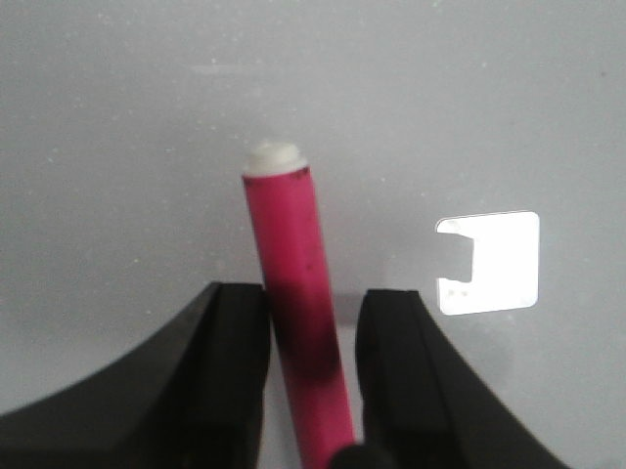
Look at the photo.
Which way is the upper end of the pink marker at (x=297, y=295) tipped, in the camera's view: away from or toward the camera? Toward.
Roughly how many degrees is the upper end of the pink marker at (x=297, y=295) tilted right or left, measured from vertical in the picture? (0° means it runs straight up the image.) 10° left.
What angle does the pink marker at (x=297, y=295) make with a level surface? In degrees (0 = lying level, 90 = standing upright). 3°.
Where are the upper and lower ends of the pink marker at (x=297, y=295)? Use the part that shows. (x=269, y=142) and (x=329, y=467)
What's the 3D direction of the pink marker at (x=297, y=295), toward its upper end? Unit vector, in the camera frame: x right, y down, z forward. [-0.16, -0.93, -0.33]
